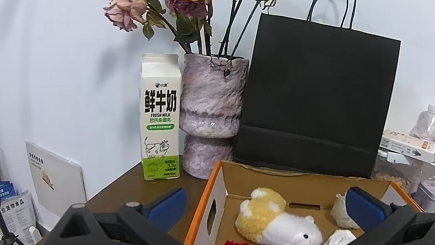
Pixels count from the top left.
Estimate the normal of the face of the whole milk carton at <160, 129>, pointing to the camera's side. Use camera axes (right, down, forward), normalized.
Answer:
[0.34, 0.28, -0.90]
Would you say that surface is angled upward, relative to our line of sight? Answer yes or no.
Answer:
no
